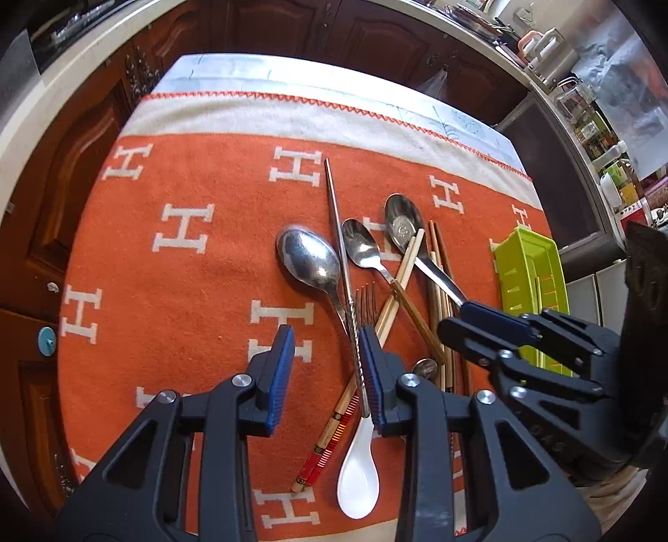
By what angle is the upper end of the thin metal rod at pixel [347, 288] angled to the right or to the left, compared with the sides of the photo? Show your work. Ends: upper [326, 158]; lower [365, 417]
Result: left by 9°
